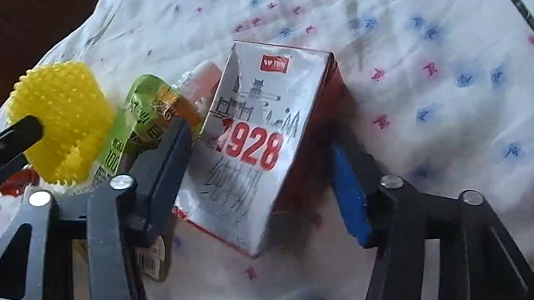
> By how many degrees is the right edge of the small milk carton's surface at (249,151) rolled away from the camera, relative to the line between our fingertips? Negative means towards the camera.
-31
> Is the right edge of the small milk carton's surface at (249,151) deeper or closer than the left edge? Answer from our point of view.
Closer.
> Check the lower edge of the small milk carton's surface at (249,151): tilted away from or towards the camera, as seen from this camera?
Towards the camera.
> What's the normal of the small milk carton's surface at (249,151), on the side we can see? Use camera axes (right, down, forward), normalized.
(-0.47, -0.17, -0.87)
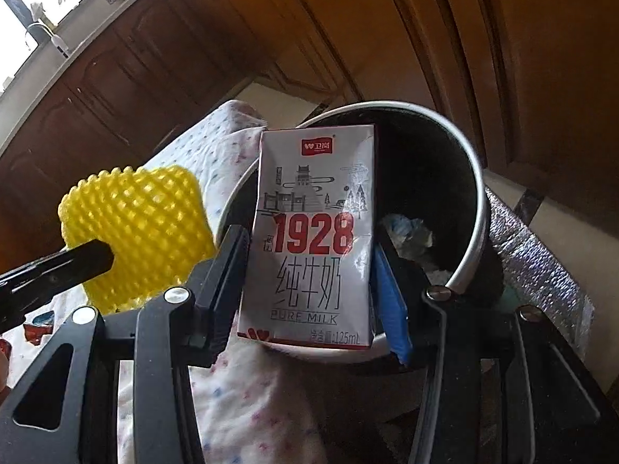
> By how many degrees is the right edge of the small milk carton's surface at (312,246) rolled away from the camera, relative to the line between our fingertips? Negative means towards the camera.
-15
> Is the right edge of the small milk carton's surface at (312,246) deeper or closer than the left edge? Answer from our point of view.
Closer.
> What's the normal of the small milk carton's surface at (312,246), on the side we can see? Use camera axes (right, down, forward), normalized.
(-0.24, -0.20, -0.95)
